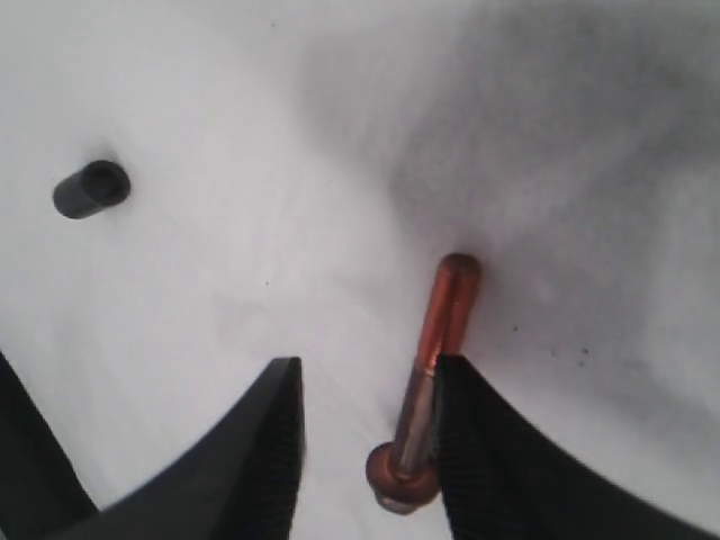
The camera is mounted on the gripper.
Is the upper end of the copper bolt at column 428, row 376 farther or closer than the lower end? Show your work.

Ends: upper column 461, row 253; lower column 392, row 511
Axis, lower to upper (right, down, forward): x=0.16, y=-0.87, z=-0.47
Result: Closer.

